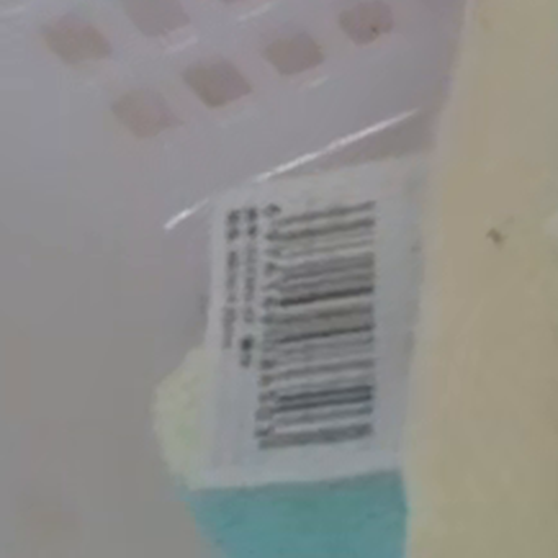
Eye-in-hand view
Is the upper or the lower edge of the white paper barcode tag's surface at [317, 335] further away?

Upper

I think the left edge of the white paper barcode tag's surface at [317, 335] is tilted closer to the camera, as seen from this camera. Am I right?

No

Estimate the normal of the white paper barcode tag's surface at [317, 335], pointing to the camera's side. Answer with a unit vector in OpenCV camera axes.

(-0.53, -0.26, -0.81)

